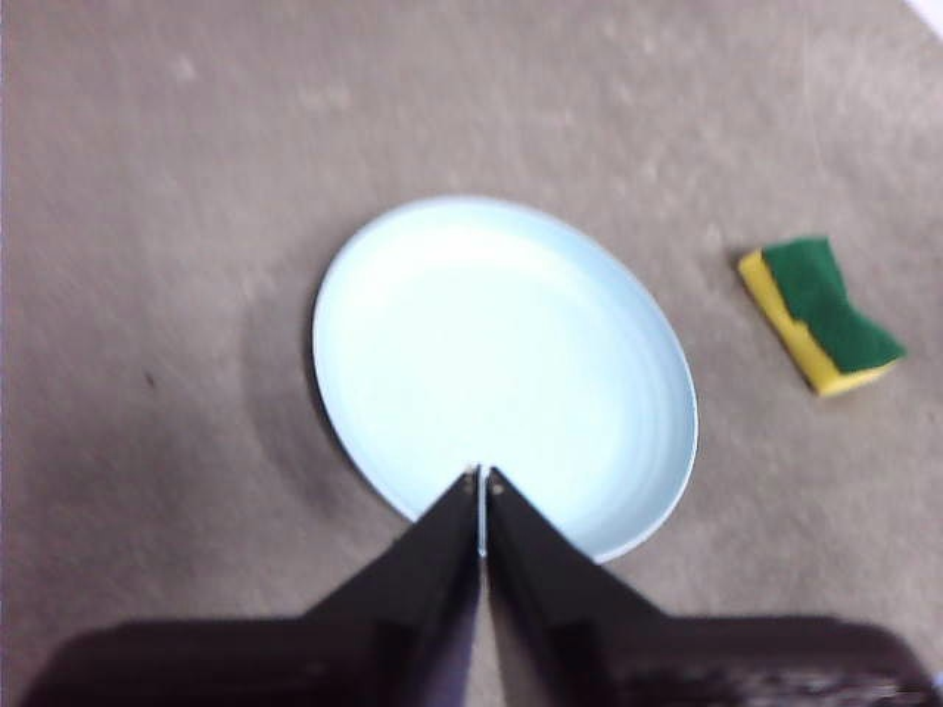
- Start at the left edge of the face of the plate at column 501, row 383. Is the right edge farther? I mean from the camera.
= yes
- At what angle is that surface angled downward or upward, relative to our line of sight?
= 28° upward
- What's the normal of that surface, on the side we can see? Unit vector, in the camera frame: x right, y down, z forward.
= [0.34, -0.48, -0.81]
